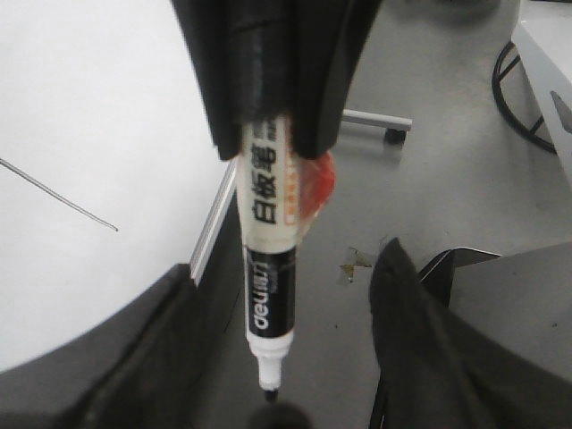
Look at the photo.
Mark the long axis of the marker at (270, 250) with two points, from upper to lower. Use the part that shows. (269, 114) and (270, 400)
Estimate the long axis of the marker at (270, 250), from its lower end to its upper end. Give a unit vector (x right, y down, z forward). x=0.01, y=-0.91, z=-0.42
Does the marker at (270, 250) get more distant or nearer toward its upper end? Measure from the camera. nearer
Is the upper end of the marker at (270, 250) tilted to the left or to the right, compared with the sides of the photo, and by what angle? 0°
